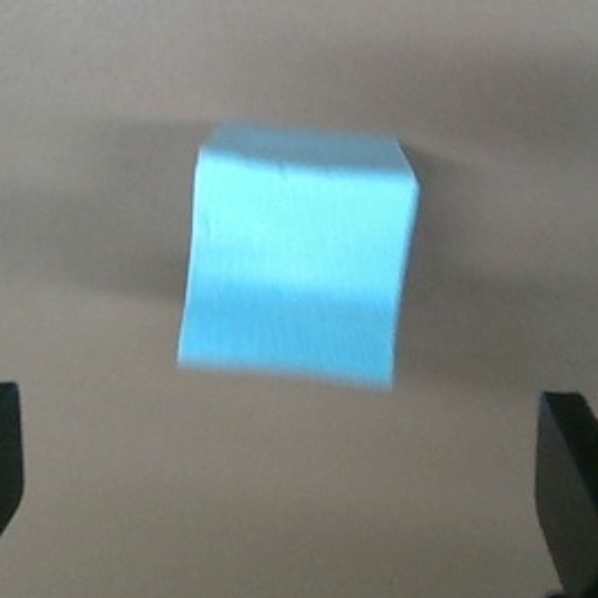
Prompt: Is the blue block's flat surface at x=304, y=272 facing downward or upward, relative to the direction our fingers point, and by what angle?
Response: downward by 2°

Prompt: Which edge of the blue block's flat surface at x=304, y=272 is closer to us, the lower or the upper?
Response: the upper edge

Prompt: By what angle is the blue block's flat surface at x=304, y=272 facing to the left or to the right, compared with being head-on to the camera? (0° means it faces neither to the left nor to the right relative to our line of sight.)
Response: 0°

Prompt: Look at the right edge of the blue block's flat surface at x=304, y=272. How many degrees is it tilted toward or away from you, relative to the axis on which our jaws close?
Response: away from me by 2°

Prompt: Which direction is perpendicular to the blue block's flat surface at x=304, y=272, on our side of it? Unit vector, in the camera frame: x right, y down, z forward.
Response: (0.00, 0.33, -0.94)

